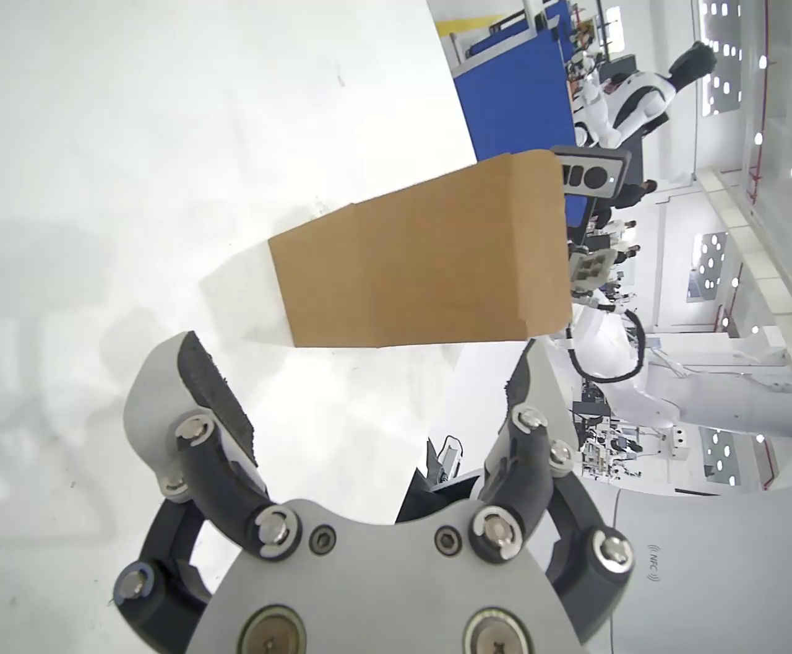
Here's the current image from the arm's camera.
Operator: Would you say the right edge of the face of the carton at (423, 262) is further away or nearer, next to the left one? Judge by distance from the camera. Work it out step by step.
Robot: Normal (right, down, forward): x=-0.50, y=0.35, z=-0.80
Result: nearer
